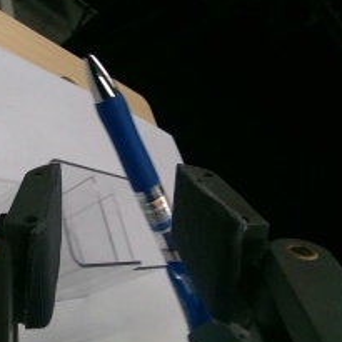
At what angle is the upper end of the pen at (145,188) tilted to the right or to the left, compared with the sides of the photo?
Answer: left by 22°
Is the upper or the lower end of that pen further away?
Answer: lower
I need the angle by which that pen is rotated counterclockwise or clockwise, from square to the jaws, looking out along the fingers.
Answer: CCW by 23°
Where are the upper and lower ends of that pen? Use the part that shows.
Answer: (91,54) and (201,326)
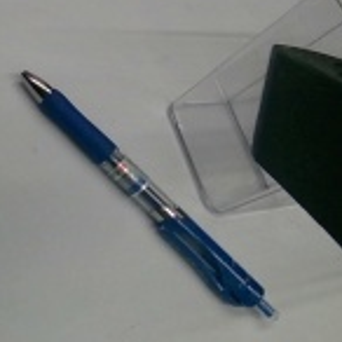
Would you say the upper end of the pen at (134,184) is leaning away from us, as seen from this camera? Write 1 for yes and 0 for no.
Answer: 0
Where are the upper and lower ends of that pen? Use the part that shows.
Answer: (23,72) and (271,321)
